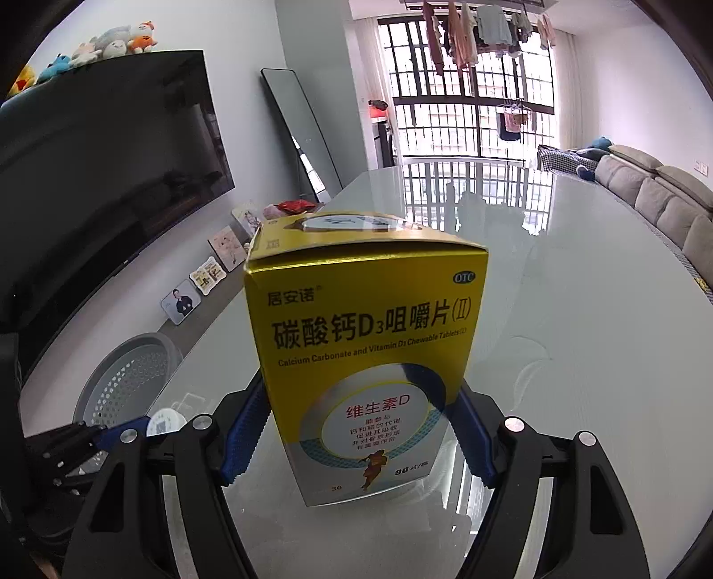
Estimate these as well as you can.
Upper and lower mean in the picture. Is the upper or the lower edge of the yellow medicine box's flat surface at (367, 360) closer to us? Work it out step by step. Normal (right, down, forward): [0.24, 0.38, -0.90]
Result: upper
